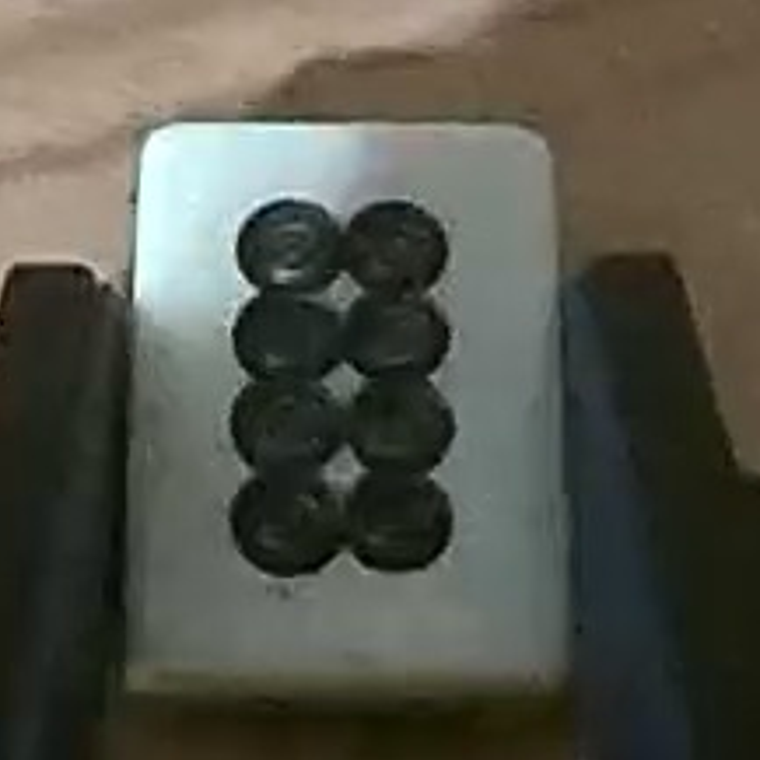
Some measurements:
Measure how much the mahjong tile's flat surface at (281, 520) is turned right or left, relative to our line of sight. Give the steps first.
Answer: Normal (right, down, forward): [0.07, -0.20, -0.98]
Result: Right by 2°
